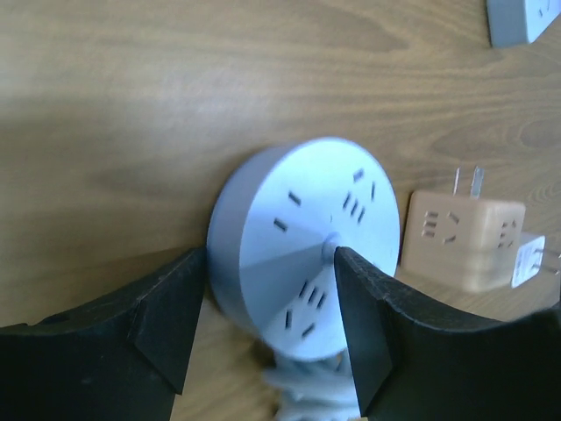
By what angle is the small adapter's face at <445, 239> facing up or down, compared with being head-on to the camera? down by 4°
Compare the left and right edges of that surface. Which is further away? the left edge
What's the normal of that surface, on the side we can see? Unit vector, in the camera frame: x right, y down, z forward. (-0.79, 0.00, -0.61)
